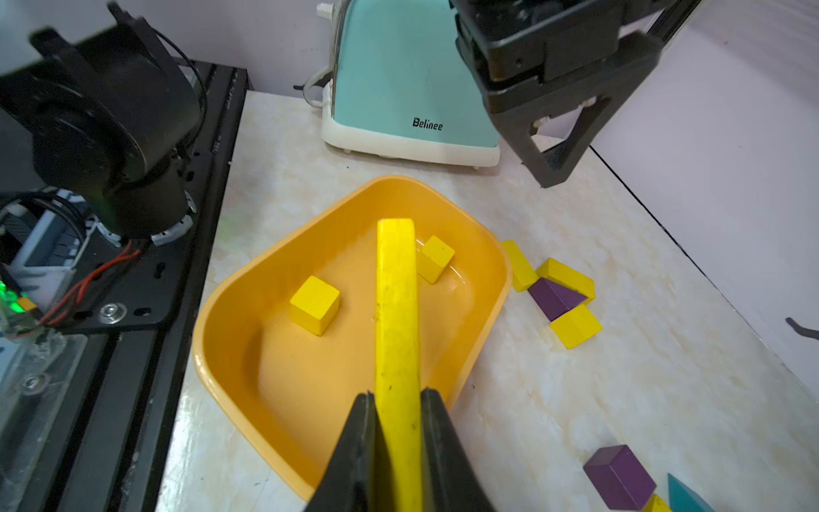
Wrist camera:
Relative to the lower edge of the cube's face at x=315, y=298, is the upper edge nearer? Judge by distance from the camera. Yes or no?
No
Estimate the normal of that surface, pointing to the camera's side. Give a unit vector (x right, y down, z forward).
(0.25, -0.55, -0.79)
